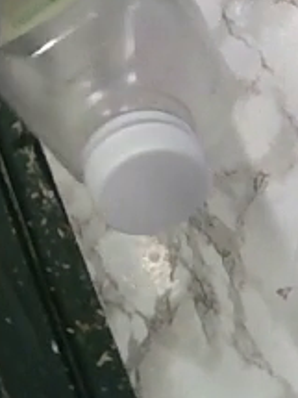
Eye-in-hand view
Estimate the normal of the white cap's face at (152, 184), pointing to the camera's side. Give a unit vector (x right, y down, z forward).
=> [0.28, 0.59, -0.76]
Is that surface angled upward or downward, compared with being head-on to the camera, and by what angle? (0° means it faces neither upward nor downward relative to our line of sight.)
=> 37 degrees down.
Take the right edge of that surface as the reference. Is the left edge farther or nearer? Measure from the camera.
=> Nearer.
